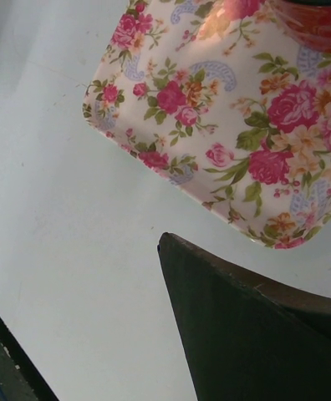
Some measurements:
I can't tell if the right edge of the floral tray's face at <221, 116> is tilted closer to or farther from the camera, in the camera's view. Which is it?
closer to the camera
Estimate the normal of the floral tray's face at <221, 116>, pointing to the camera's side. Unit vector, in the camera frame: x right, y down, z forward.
x=-0.41, y=0.04, z=-0.91
